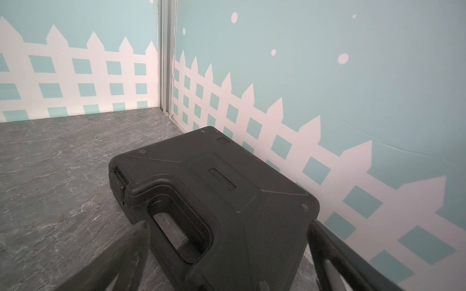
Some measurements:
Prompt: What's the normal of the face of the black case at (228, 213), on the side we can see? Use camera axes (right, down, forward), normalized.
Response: (0.24, -0.82, -0.52)

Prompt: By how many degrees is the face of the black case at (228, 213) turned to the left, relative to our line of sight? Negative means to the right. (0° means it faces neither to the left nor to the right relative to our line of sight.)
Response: -16

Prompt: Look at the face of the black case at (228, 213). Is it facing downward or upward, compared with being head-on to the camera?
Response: Upward.

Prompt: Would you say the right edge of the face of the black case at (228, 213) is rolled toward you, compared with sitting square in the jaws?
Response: No.

